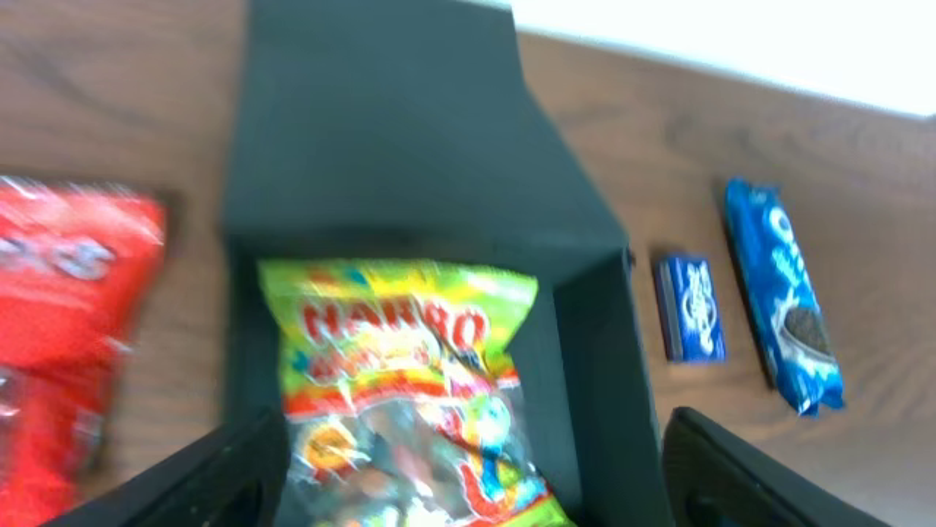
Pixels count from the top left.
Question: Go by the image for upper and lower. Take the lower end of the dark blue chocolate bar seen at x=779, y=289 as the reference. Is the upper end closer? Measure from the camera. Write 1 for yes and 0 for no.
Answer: 0

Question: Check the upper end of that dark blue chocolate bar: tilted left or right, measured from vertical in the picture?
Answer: Left.

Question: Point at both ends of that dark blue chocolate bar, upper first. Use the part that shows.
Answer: x=744, y=176 and x=817, y=413

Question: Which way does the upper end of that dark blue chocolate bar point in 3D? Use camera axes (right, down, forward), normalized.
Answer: [-0.08, -0.94, 0.33]

